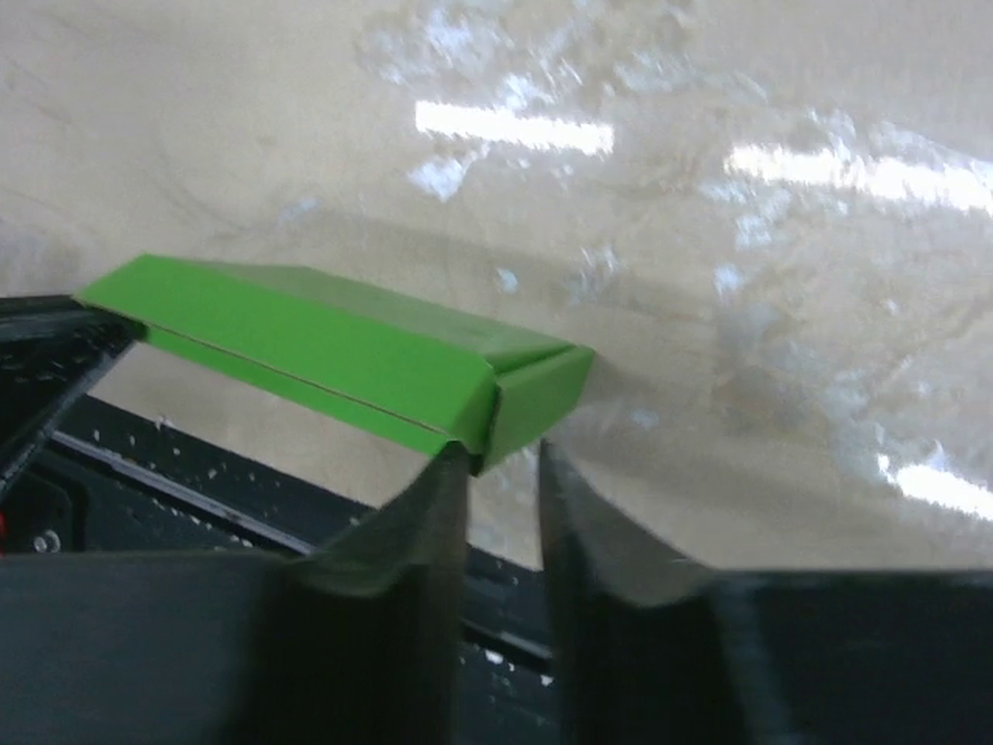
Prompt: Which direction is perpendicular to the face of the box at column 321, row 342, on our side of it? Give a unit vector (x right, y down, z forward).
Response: [-0.13, -0.62, -0.78]

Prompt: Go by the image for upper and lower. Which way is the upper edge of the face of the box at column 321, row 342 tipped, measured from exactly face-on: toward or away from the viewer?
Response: away from the viewer

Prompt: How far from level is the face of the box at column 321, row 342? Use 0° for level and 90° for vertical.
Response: 48 degrees

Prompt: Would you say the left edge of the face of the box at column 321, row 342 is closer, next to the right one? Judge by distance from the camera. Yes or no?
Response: no

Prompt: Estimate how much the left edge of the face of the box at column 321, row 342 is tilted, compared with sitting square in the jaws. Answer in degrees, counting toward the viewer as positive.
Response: -7

